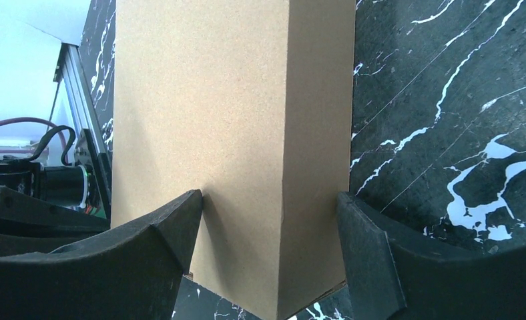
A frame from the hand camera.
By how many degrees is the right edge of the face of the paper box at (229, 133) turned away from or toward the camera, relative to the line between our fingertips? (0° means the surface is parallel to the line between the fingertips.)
Toward the camera by 38°.
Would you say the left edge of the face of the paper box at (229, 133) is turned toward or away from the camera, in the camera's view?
Away from the camera.
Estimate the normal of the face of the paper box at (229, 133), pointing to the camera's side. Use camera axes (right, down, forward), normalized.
x=-0.66, y=-0.02, z=-0.75
